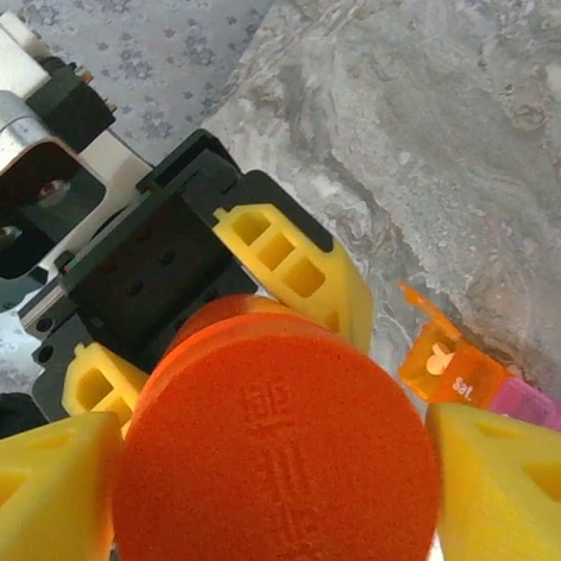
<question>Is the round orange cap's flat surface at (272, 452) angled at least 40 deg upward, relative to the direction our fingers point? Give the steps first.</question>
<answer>Normal (right, down, forward): [0.13, -0.01, -0.99]
Fingers: [-0.03, -0.51, 0.86]
Result: no</answer>
